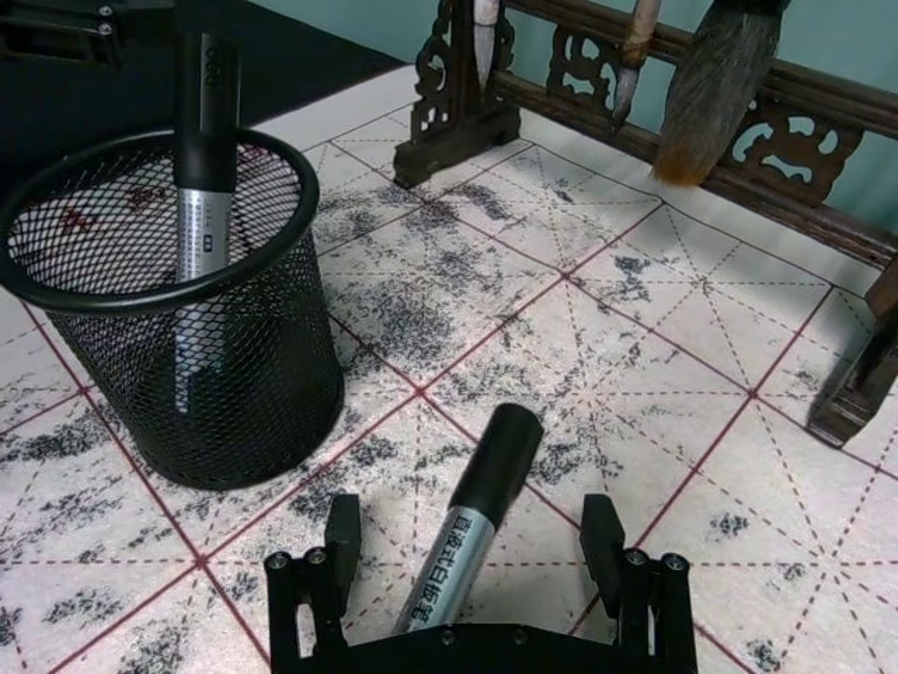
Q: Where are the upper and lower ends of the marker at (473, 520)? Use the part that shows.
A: (526, 409) and (414, 644)
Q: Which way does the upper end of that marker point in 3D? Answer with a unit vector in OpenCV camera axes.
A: (0.43, -0.65, 0.62)
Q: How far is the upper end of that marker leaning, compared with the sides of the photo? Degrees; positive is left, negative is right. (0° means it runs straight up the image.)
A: -26
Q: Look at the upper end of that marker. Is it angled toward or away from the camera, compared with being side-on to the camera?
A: Away from the camera
